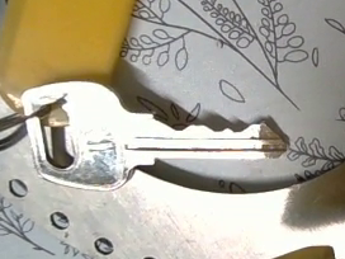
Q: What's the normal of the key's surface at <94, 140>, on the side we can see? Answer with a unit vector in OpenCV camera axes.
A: x=-0.42, y=0.45, z=-0.79
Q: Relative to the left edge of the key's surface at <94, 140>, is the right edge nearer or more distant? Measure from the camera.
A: nearer
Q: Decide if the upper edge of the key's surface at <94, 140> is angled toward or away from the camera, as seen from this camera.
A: toward
